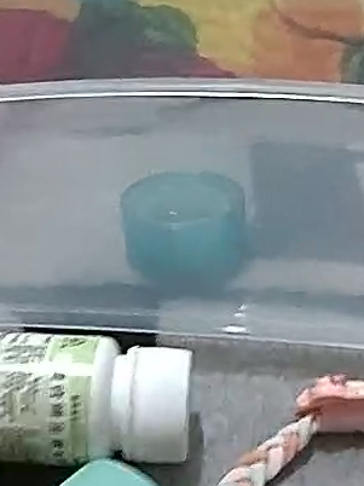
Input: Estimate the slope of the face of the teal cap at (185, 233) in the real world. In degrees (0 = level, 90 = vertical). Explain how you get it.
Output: Normal (right, down, forward): [-0.14, 0.54, -0.83]
Up: [-0.07, -0.86, -0.51]
Result: 88°
